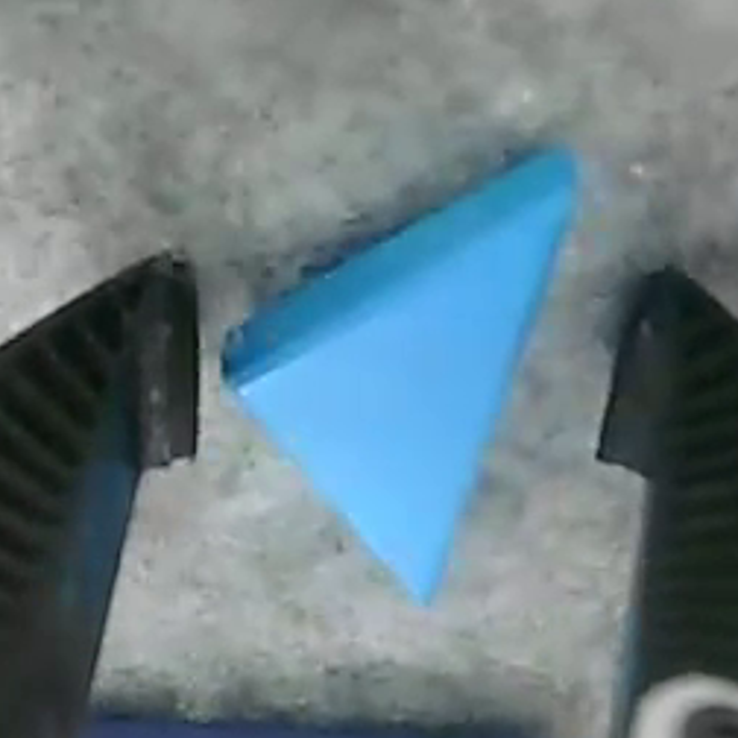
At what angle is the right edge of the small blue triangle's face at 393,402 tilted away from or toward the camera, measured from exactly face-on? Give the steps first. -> Normal (right, down, forward): (0.09, 0.61, -0.79)
Result: 7° away from the camera
